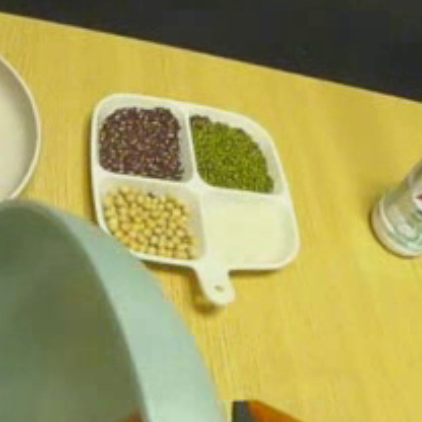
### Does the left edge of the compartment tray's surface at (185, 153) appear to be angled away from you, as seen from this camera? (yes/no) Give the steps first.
Normal (right, down, forward): x=0.40, y=-0.54, z=-0.74
Result: no

